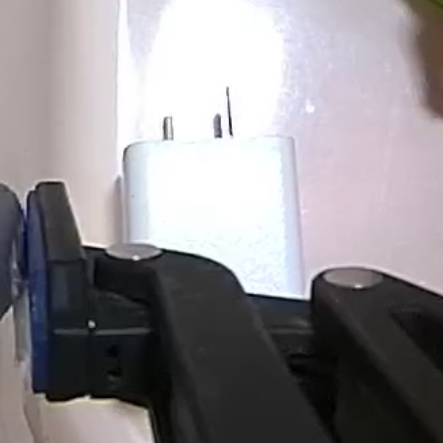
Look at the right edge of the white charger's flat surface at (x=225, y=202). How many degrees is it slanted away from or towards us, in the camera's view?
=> Away by 5 degrees
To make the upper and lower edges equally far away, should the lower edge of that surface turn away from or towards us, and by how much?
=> Turn it away from us by 23 degrees
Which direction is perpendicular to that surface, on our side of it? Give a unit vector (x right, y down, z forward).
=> (0.08, -0.37, -0.93)
